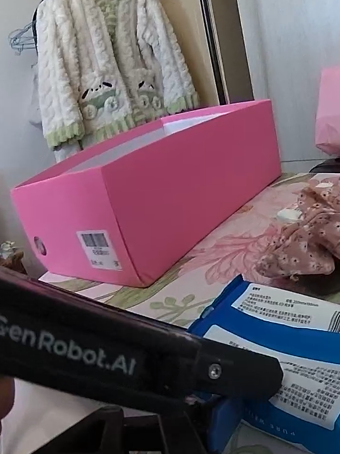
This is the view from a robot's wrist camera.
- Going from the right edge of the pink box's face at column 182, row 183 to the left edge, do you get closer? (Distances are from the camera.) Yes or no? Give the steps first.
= Normal (right, down, forward): [0.73, 0.04, -0.69]
Result: Yes.
